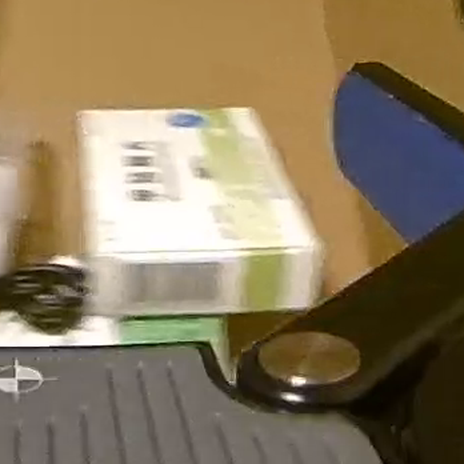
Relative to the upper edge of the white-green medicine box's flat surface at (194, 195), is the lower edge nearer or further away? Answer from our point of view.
Nearer
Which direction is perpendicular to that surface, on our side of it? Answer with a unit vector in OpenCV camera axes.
x=0.06, y=-0.81, z=-0.58
